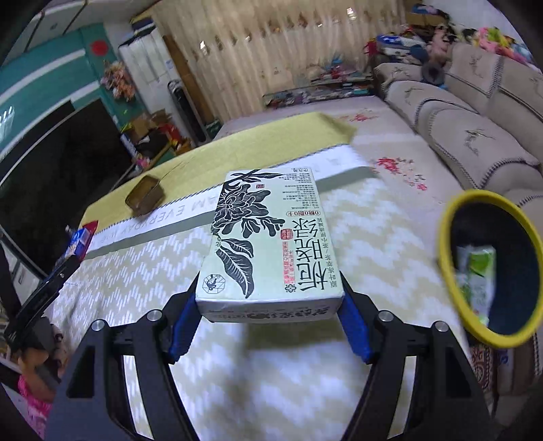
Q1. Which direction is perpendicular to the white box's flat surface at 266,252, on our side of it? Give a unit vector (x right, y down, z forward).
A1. [-0.06, -0.69, -0.73]

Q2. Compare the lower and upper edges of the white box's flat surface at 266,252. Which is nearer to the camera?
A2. lower

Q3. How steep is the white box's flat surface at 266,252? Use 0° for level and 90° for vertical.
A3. 13°

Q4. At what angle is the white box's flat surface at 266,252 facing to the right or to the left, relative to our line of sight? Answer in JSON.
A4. {"direction": "left", "degrees": 5}

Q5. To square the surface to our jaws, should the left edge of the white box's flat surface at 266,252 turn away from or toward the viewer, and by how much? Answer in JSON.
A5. {"turn": "toward", "degrees": 4}

